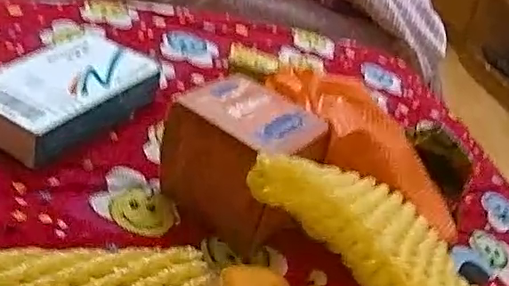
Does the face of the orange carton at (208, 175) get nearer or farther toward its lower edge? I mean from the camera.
Farther
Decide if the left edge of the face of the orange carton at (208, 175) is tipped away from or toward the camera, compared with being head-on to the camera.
Away
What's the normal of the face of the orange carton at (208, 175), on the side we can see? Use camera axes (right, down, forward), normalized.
(-0.55, 0.29, -0.78)
